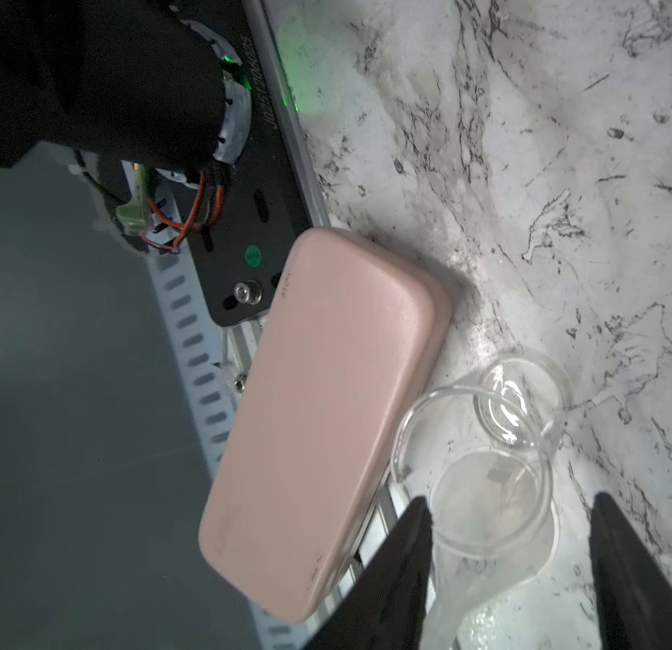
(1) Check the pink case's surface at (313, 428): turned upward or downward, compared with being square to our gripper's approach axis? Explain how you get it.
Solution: Normal (right, down, forward): x=-0.60, y=0.12, z=-0.80
Fingers: x=0.36, y=-0.48, z=0.80
Result: up
